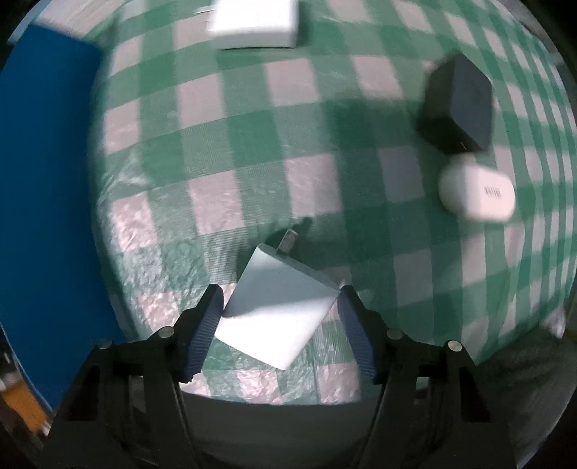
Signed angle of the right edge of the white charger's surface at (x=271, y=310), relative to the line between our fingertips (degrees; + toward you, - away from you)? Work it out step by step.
Normal (right, down, forward): [-0.02, 0.04, -1.00]
Line between the fingertips: [1.00, 0.00, 0.04]
Result: 3
